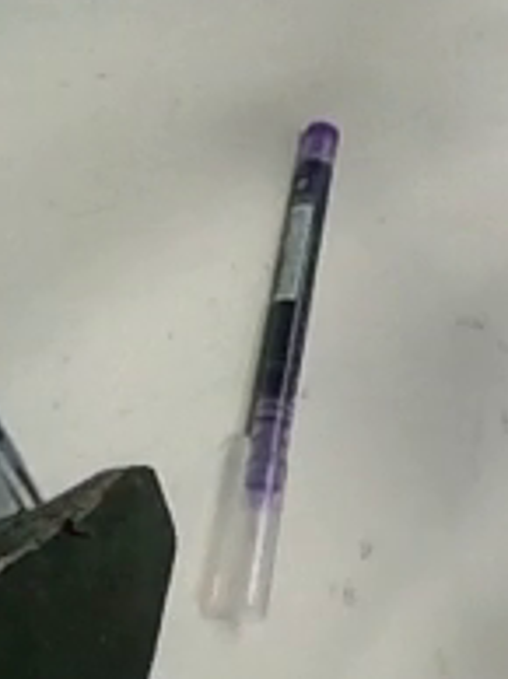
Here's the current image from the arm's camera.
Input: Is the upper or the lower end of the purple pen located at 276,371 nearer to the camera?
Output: lower
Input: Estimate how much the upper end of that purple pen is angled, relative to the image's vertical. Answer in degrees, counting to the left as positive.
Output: -11
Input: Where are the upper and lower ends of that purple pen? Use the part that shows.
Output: 323,122 and 230,623
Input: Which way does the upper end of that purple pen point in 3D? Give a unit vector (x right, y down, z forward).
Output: (0.17, -0.90, 0.40)
